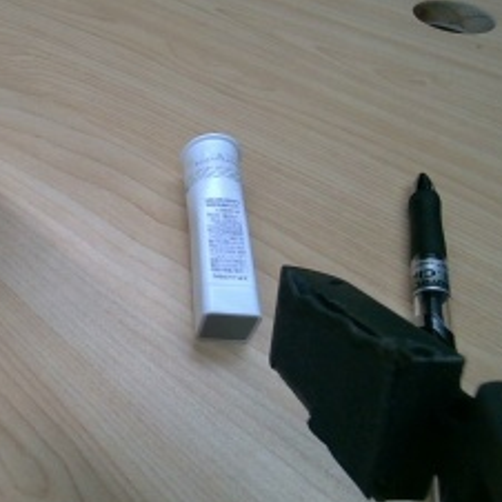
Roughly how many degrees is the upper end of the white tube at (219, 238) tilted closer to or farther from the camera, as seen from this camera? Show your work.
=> Ends: upper (204, 134); lower (233, 341)
Axis, lower to upper (right, down, forward): x=-0.14, y=-0.80, z=0.58
Result: Farther by 40 degrees
